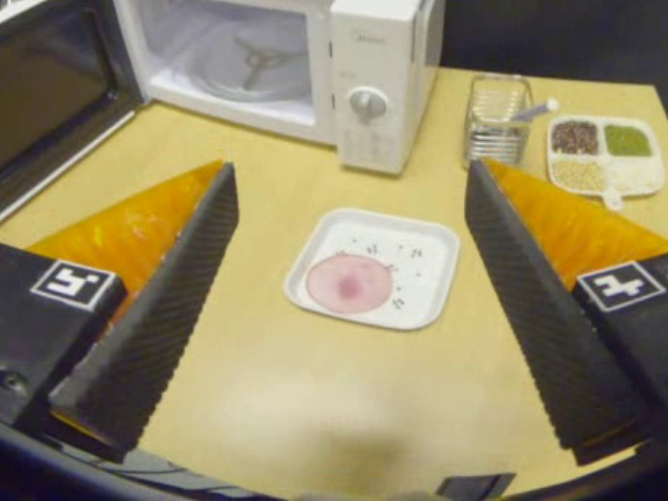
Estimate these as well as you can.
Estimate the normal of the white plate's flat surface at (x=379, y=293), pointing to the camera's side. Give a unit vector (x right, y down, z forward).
(0.00, -0.50, -0.87)
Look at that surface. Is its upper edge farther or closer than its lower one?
farther
